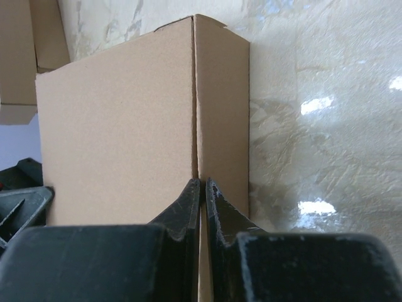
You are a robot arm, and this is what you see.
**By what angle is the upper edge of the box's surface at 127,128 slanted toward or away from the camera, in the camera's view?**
Toward by 2 deg.

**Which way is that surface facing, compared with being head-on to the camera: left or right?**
Left.

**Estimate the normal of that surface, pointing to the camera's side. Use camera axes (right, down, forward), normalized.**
[-0.62, 0.08, -0.78]

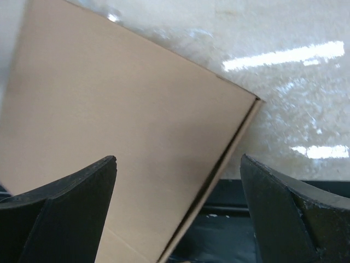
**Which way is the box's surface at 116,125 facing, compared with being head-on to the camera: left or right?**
Left.

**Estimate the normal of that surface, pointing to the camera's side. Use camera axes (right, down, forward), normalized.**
[-0.36, 0.10, -0.93]

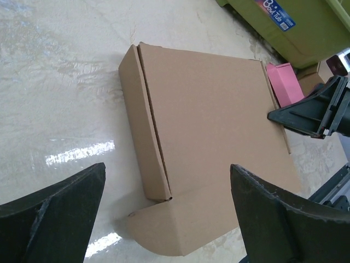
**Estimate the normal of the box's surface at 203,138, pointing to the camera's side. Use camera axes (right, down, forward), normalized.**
[0.52, -0.24, -0.82]

